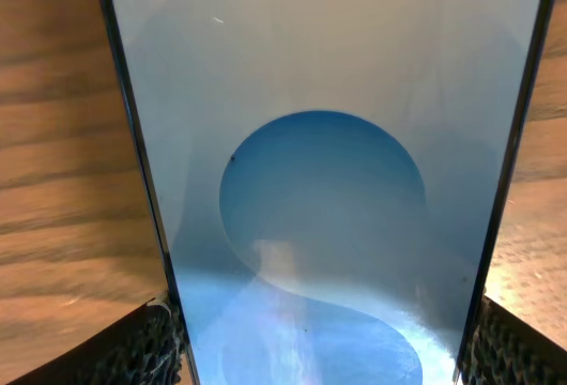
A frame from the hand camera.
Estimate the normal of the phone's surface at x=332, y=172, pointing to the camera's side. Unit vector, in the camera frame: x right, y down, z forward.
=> x=-0.14, y=0.37, z=-0.92
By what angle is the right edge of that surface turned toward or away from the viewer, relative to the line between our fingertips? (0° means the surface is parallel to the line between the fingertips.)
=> toward by 1 degree
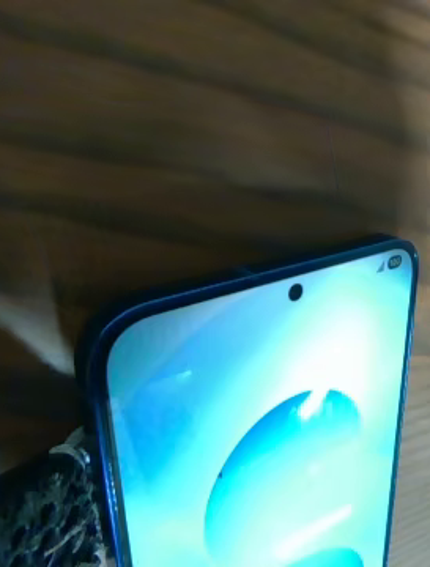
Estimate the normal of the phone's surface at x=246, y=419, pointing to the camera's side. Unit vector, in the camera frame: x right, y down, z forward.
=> x=0.43, y=0.25, z=-0.87
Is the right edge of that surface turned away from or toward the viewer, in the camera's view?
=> away
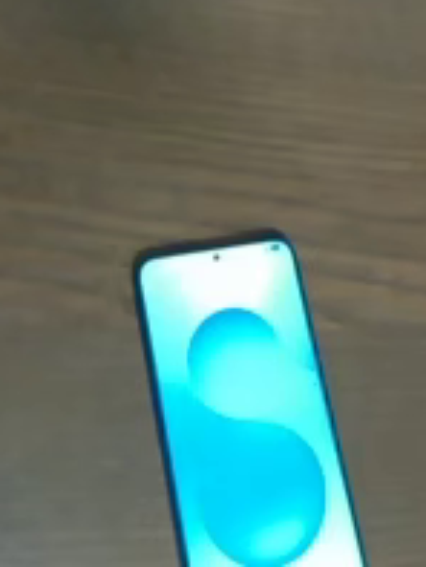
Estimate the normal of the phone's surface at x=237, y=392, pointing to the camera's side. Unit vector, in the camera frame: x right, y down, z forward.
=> x=0.27, y=-0.19, z=-0.94
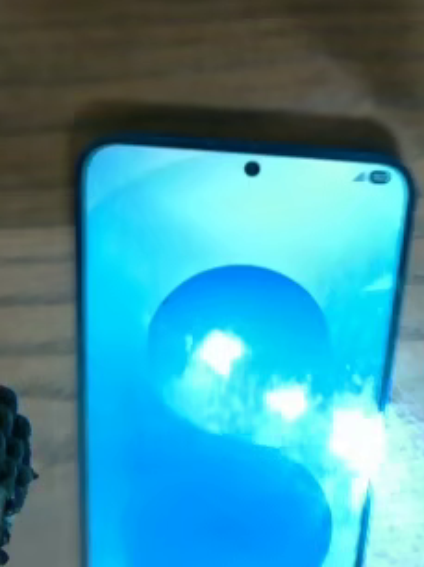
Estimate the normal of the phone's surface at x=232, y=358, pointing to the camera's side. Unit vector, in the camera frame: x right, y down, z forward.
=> x=-0.04, y=0.35, z=-0.94
